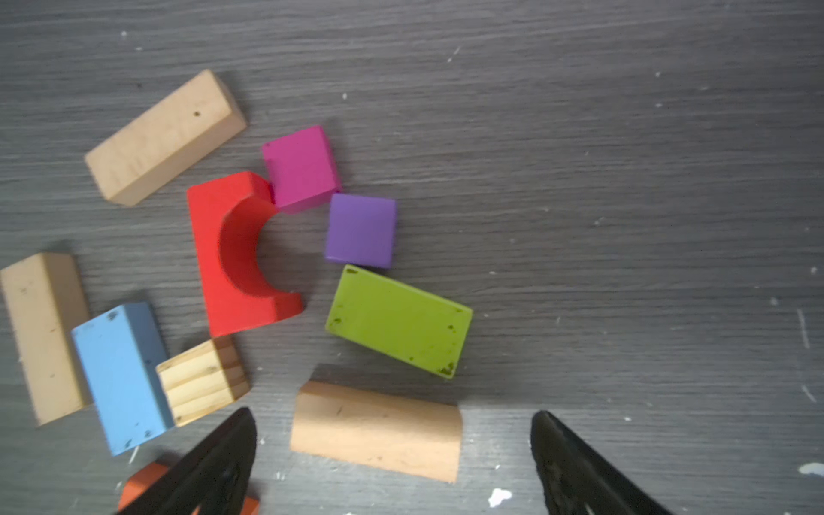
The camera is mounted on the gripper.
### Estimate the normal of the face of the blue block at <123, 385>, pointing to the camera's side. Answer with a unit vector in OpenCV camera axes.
x=-0.02, y=-0.05, z=-1.00

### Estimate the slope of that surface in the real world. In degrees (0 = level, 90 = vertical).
0°

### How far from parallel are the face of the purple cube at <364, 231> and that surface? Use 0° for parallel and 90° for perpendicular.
0°

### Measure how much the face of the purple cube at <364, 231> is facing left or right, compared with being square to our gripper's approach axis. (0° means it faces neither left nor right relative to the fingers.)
6° left

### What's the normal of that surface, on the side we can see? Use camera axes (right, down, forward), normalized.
x=-0.03, y=-0.05, z=-1.00

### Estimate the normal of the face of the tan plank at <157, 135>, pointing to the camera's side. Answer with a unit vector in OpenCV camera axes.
x=-0.01, y=-0.04, z=-1.00

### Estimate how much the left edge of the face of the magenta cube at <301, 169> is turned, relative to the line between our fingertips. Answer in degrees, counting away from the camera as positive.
5

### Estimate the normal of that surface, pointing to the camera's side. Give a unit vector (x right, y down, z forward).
x=-0.03, y=-0.06, z=-1.00

